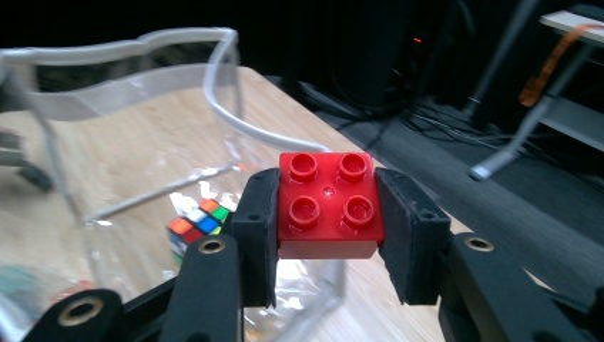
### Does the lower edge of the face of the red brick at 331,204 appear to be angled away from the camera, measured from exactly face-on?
No

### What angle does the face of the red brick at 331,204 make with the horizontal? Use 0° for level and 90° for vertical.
15°

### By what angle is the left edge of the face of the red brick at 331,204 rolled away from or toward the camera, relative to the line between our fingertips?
Away by 2°

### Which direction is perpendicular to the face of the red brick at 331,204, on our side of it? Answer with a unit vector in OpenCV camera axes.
x=-0.03, y=-0.58, z=-0.82

